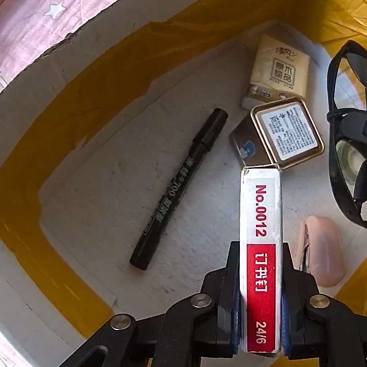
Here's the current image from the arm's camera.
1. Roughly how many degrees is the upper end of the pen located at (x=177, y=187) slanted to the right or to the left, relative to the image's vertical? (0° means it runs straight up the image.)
To the right by 29°
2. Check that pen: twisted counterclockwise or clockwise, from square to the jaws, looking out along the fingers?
Clockwise
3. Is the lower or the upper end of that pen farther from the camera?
The upper end
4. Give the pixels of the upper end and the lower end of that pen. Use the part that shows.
(x=223, y=110) and (x=136, y=267)
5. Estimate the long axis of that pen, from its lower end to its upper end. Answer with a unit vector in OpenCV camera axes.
(0.48, -0.85, 0.21)
